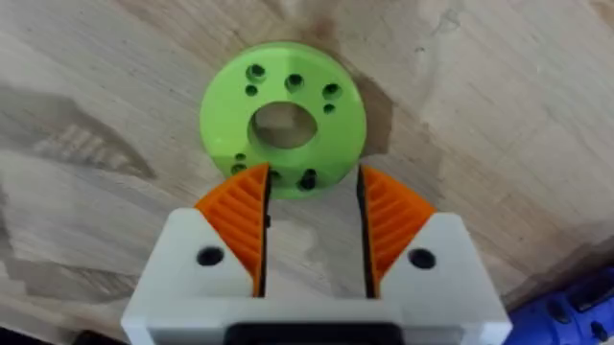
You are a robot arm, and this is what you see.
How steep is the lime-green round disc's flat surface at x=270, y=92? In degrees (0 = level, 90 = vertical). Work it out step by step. Normal (right, down, forward): [0.02, 0.54, -0.84]
Up: [0.01, 0.54, -0.84]
Result: 1 degree
